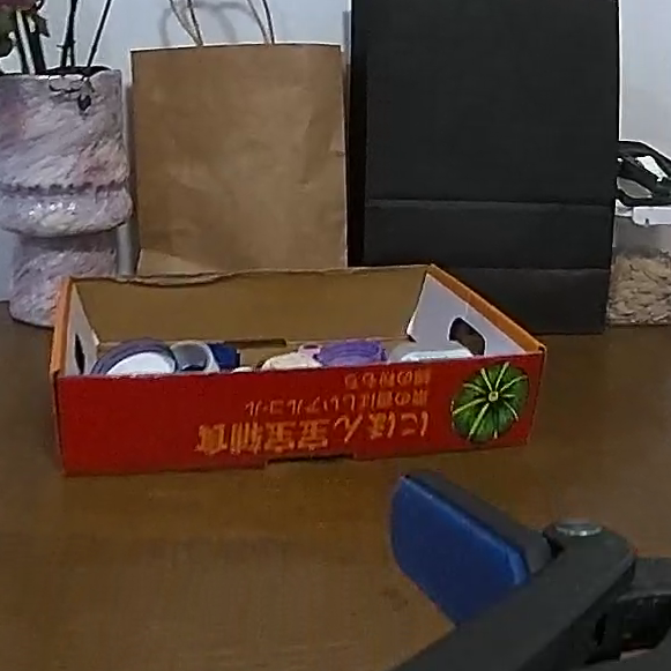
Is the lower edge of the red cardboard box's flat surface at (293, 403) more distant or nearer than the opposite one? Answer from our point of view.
More distant

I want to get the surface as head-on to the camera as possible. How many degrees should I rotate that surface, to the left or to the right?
Turn it 14 degrees to the left

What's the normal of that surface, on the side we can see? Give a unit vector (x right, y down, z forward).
x=0.26, y=0.38, z=-0.89

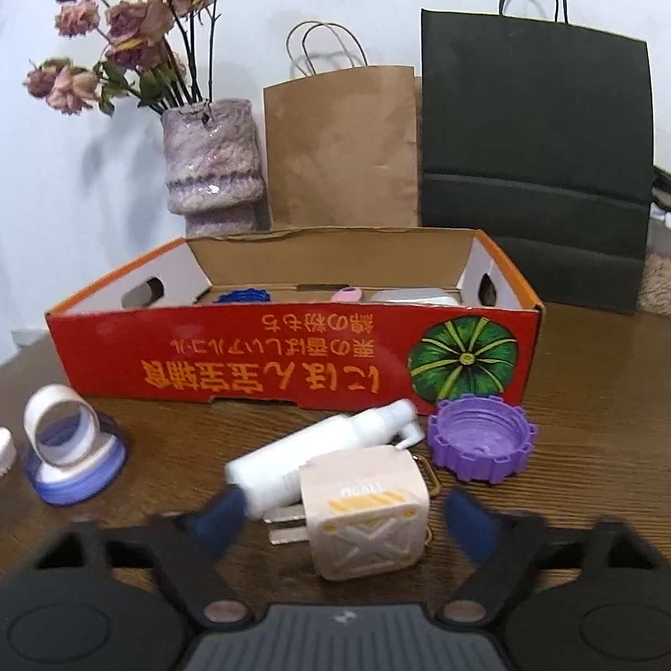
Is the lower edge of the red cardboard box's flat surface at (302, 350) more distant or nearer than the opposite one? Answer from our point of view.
More distant

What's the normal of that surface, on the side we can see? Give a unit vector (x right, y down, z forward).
x=-0.17, y=0.47, z=-0.87

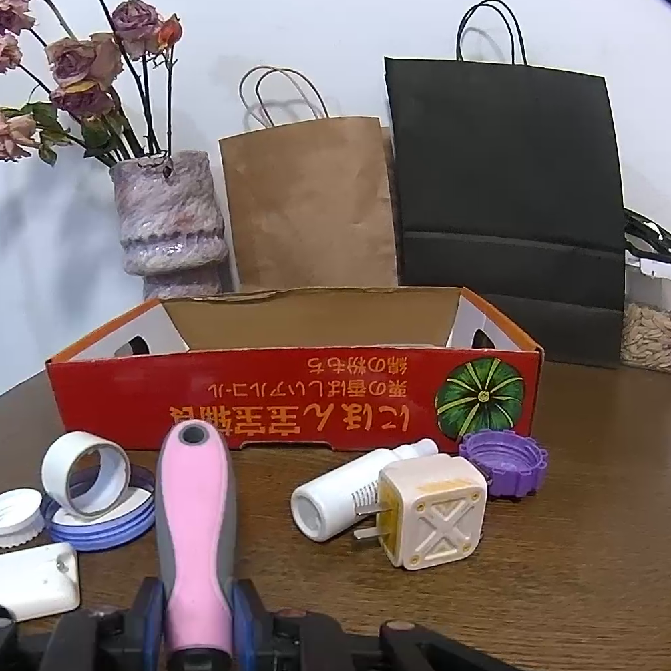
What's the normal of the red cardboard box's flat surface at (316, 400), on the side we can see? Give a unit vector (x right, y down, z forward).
x=-0.01, y=0.30, z=-0.95

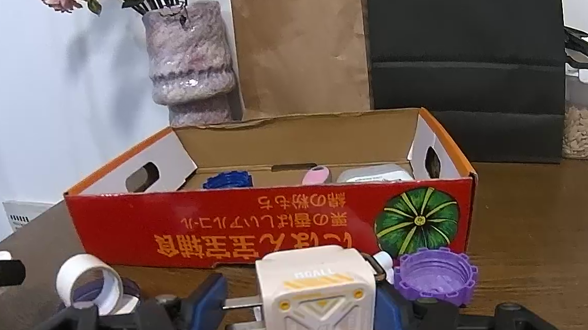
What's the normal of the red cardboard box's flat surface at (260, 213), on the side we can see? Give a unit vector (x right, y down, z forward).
x=-0.15, y=0.39, z=-0.91

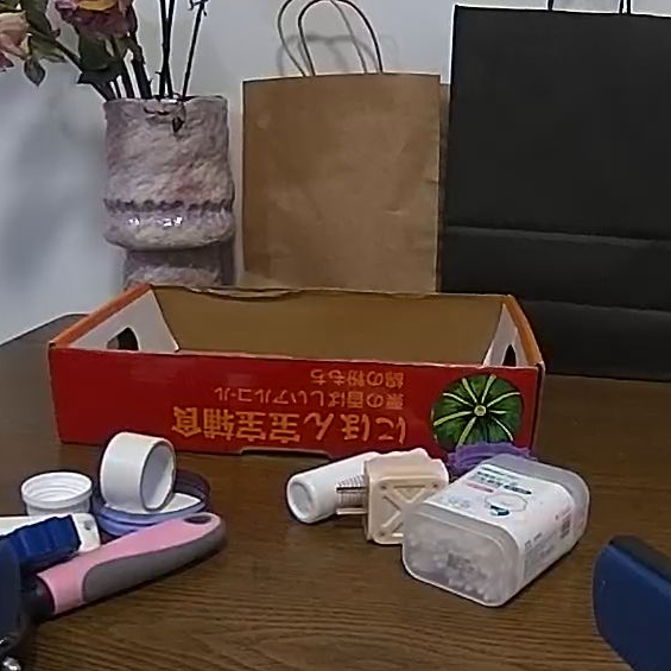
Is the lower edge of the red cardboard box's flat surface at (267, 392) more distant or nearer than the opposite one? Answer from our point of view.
More distant

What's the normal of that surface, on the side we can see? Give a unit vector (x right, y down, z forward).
x=-0.09, y=0.30, z=-0.95

